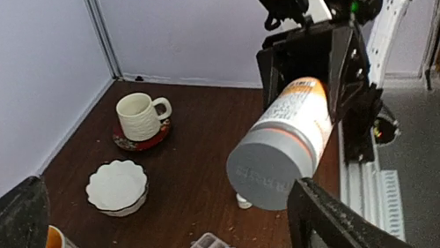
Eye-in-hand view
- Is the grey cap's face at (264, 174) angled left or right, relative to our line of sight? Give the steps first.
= Normal (right, down, forward): x=-0.52, y=0.43, z=-0.74
Result: Left
